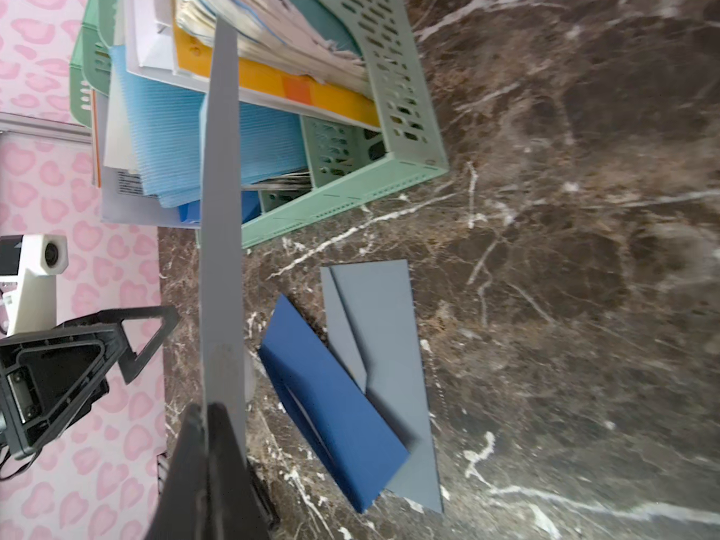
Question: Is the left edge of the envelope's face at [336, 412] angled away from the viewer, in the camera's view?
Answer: Yes.

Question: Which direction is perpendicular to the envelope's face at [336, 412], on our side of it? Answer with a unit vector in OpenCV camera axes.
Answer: [-0.61, 0.06, -0.79]

